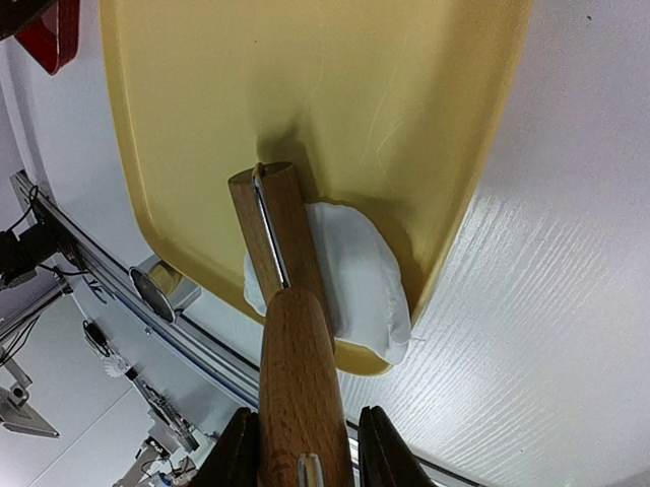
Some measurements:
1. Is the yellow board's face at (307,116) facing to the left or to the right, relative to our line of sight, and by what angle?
Left by 35 deg
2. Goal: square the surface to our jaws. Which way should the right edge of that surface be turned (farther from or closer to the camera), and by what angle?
Turn it farther from the camera by 32 deg
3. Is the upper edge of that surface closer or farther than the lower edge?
Closer
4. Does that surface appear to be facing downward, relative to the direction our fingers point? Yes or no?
Yes
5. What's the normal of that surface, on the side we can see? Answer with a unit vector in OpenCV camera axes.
x=-0.51, y=0.53, z=-0.68
